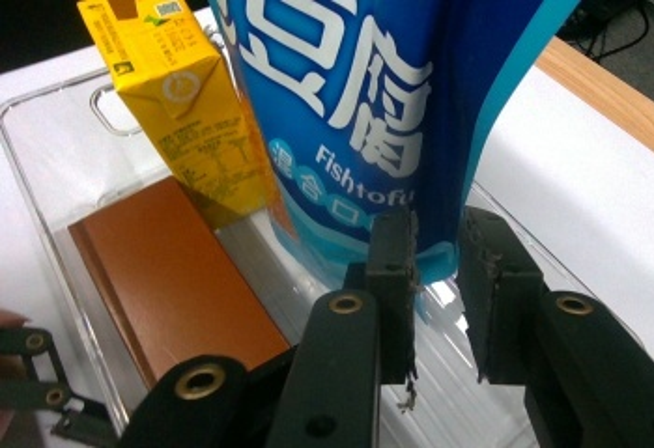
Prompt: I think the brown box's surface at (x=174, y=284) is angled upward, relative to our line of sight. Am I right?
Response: yep

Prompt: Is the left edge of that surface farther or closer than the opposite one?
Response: farther

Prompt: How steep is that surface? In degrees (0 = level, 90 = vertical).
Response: 1°

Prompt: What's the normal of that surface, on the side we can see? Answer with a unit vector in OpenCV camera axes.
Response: x=-0.08, y=-0.52, z=-0.85

